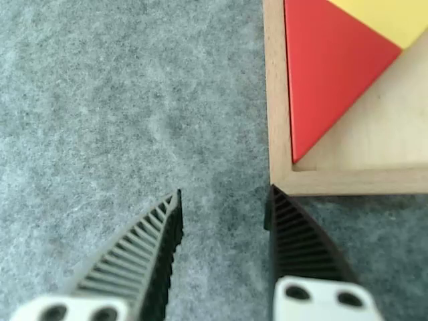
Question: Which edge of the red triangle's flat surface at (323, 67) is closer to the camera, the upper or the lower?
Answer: lower

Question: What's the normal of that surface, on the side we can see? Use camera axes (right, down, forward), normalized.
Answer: [-0.20, -0.18, -0.96]

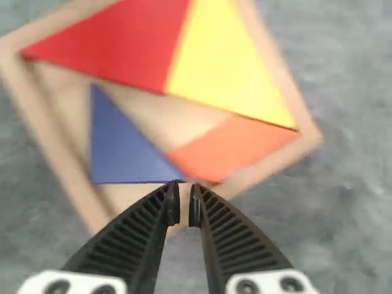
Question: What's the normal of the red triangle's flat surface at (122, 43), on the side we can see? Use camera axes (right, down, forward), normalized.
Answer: [0.10, 0.02, -0.99]

